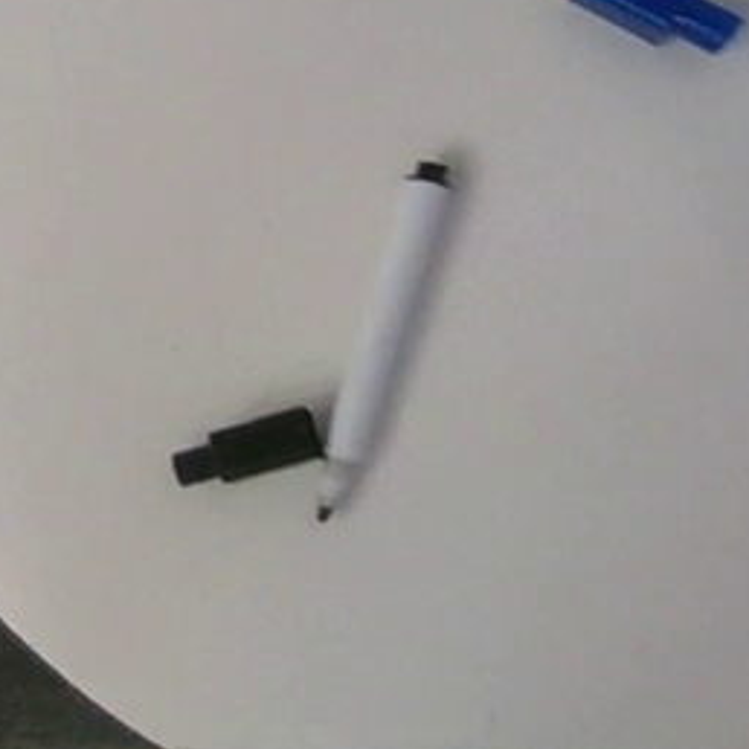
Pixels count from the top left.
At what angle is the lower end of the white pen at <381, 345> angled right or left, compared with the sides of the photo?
18° left
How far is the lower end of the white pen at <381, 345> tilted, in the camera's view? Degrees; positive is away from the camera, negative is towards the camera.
-6
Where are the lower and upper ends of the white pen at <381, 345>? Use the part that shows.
<326, 521> and <439, 163>
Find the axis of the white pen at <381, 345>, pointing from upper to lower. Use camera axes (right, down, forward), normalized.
(-0.28, 0.96, -0.07)
